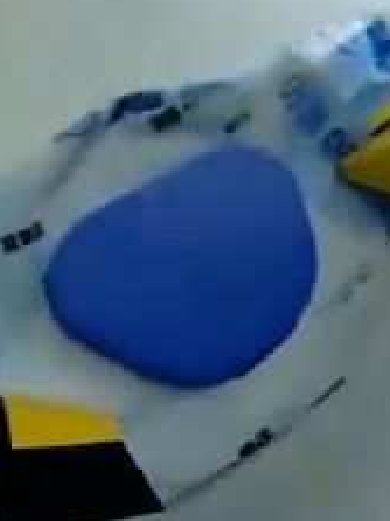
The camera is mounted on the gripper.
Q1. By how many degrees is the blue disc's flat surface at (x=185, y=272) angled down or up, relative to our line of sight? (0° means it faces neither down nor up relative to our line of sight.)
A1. 23° up

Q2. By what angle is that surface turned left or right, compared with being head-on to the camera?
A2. 25° right

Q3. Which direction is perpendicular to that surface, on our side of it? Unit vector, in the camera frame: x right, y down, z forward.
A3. (0.41, -0.38, -0.83)

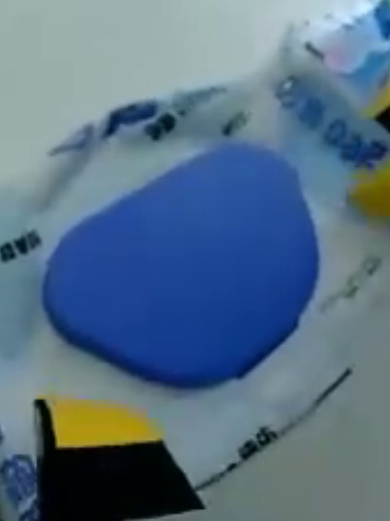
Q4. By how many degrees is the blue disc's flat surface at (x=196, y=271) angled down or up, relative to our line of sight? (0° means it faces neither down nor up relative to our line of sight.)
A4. 25° up

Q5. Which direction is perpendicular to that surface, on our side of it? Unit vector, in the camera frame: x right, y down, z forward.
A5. (0.30, -0.43, -0.85)

